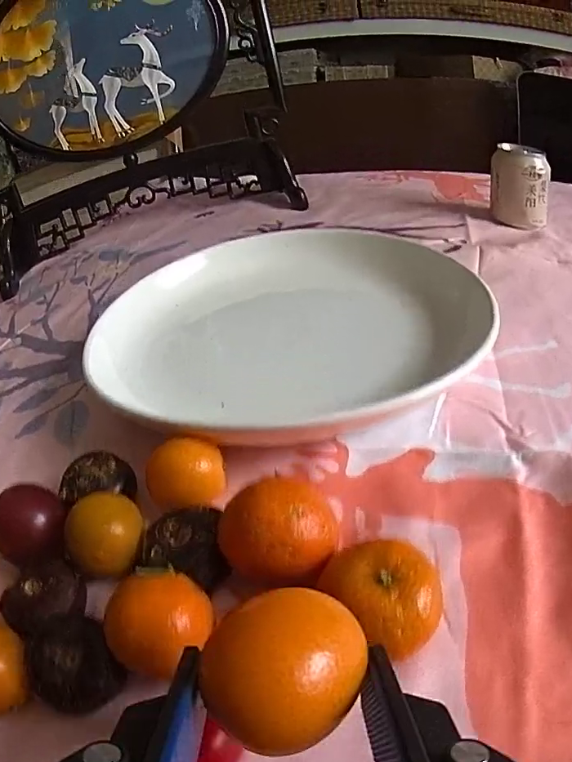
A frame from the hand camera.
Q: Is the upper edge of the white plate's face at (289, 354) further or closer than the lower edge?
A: Further
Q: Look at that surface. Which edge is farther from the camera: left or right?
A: The left edge
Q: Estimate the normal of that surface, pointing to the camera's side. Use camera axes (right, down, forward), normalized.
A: [-0.13, -0.79, -0.59]
